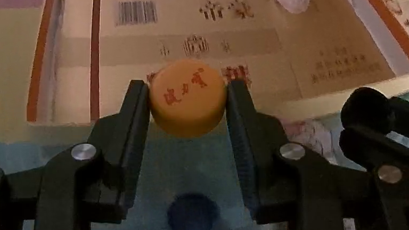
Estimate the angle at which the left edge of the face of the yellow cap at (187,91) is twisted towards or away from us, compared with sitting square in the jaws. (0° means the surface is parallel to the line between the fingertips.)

away from us by 2°

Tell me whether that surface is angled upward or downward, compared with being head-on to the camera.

upward

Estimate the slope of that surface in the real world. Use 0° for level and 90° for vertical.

7°

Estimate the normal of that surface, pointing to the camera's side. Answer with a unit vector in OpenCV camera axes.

[0.02, -0.44, -0.90]

